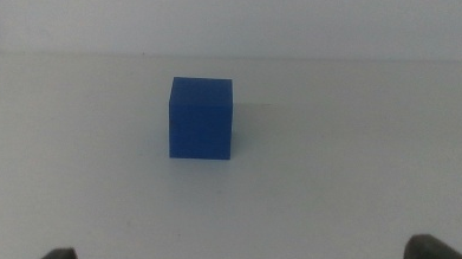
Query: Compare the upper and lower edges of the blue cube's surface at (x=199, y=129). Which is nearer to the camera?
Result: the upper edge
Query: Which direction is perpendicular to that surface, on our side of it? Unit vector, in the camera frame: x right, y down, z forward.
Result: x=0.03, y=0.58, z=-0.82
